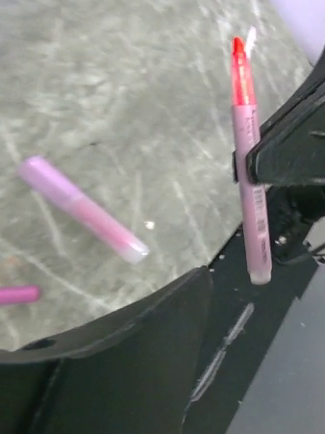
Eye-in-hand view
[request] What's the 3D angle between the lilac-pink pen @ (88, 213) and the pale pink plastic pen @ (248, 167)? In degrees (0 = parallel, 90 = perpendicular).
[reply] 36 deg.
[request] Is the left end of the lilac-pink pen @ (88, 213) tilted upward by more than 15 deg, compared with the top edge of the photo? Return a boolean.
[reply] True
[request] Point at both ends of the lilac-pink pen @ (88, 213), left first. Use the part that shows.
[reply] (25, 161) and (143, 258)
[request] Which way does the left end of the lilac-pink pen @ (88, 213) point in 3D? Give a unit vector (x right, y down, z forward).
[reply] x=-0.71, y=-0.68, z=-0.17
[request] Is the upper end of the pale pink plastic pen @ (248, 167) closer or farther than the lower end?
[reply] Closer.
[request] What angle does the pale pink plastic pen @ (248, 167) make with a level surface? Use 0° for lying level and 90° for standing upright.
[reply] 24 deg.
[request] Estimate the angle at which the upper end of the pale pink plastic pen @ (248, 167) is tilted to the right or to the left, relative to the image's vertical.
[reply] To the left by 6 deg.
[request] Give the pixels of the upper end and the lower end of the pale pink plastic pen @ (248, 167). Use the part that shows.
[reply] (235, 38) and (260, 284)
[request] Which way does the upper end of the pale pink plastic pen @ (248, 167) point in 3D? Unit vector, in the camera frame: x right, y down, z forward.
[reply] x=-0.16, y=-0.95, z=-0.26
